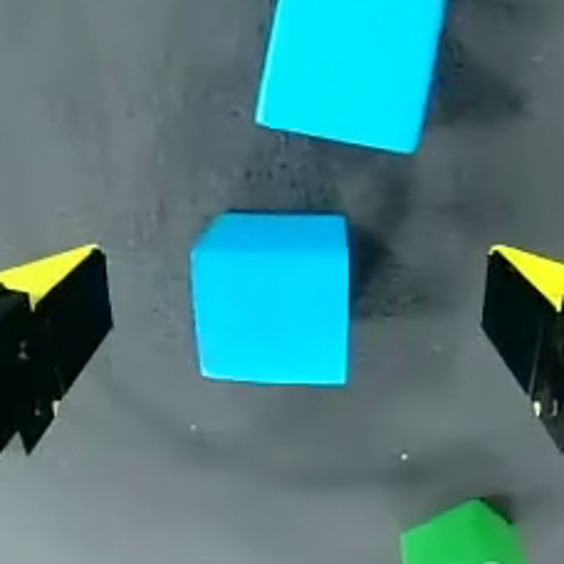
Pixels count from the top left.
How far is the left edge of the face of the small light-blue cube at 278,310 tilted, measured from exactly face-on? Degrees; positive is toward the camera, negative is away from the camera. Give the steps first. Normal (right, down, forward): x=-0.12, y=0.31, z=-0.94
Result: -8
